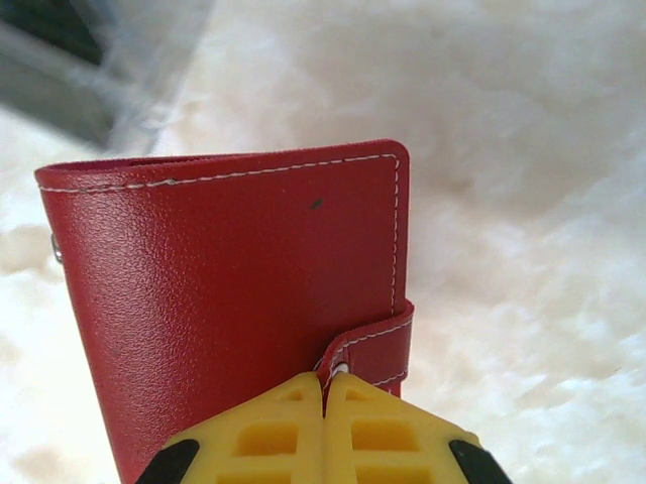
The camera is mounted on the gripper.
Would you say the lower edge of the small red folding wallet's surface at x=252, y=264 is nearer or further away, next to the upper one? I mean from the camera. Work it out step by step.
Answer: Normal (right, down, forward): [0.39, 0.28, -0.88]
Result: Further away
